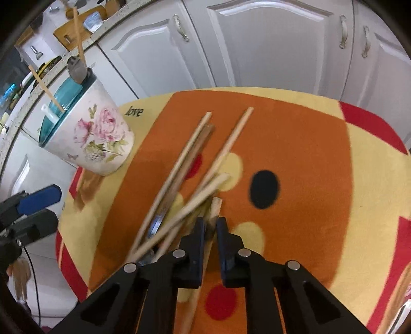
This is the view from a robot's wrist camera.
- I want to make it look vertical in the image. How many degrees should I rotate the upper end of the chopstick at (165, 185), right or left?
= turn it left by 29 degrees
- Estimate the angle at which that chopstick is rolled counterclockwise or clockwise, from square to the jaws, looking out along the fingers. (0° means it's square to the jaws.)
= clockwise by 30 degrees
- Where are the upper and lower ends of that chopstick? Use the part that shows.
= (210, 112) and (127, 262)
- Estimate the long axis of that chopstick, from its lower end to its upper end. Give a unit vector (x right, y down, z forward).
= (0.45, -0.84, 0.30)
